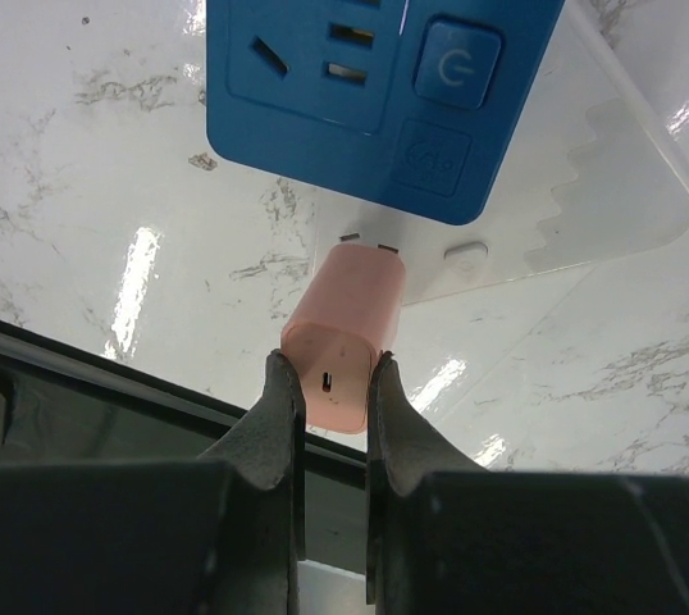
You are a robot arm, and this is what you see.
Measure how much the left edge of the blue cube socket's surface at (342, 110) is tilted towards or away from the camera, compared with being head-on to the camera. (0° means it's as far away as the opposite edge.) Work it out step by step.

Normal (right, down, forward): [-0.26, 0.61, -0.75]
Result: Away from the camera by 16 degrees.

